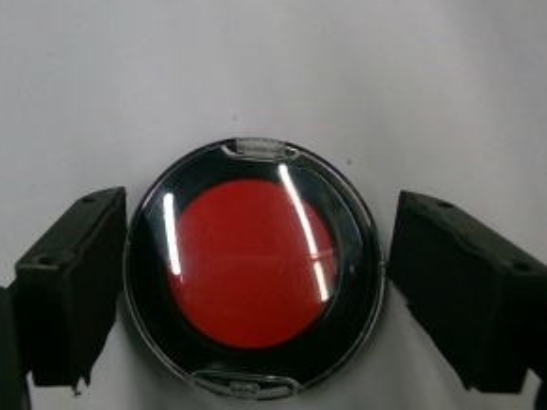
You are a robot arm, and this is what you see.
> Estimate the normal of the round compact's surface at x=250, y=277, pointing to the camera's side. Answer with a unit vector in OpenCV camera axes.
(0.12, -0.22, -0.97)
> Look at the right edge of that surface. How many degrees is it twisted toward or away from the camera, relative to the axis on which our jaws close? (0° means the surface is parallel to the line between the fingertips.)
toward by 1°
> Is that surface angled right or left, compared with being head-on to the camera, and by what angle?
right by 4°
